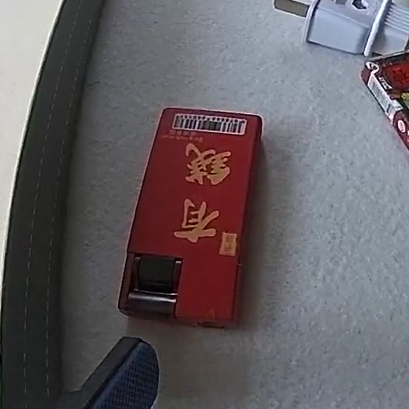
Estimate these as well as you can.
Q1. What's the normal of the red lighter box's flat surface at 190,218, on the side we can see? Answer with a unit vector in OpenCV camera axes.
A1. (-0.12, -0.46, -0.88)

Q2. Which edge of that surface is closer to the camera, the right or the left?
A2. the right edge

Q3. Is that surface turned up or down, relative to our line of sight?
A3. up

